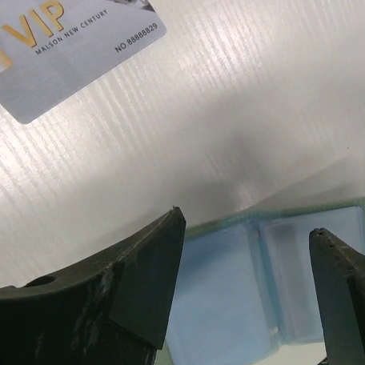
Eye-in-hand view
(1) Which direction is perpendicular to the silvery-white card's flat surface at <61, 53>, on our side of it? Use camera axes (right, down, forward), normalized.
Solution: [0.16, 0.13, -0.98]
